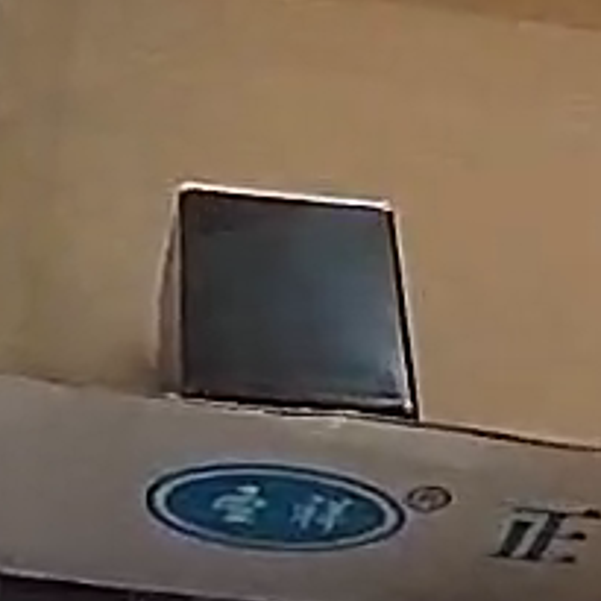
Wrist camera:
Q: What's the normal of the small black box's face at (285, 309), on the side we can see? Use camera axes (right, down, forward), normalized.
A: x=0.17, y=-0.71, z=-0.68
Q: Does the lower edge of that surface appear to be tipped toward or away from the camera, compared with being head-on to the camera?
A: Toward.
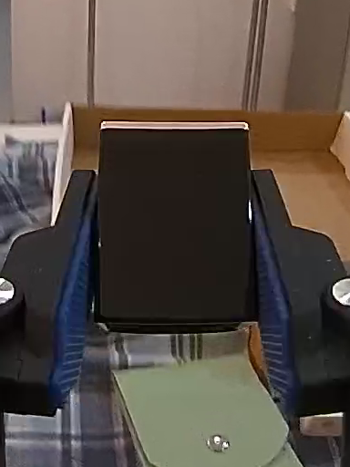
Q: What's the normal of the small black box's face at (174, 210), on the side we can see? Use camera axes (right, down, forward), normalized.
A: x=0.02, y=-0.16, z=-0.99
